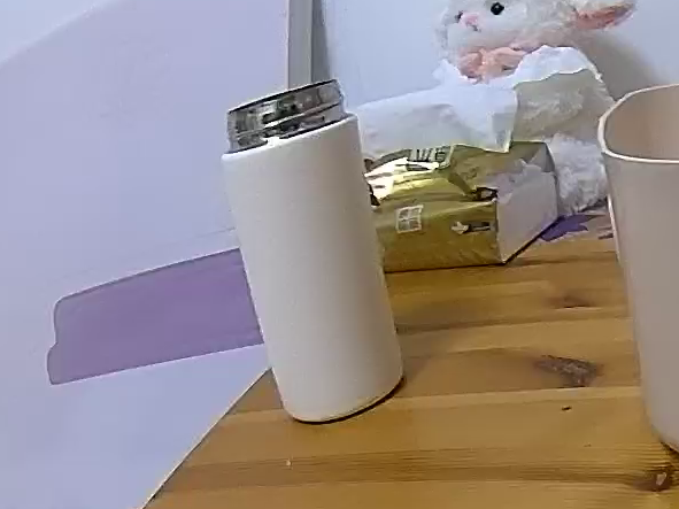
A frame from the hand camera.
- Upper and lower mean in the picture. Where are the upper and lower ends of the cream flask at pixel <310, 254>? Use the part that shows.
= <285, 89> and <347, 418>
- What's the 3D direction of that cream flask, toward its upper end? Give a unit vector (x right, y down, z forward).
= (-0.22, -0.94, -0.26)
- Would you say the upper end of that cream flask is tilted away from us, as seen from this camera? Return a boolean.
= False
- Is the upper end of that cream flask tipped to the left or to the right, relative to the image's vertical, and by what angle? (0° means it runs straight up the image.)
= Left by 11°.
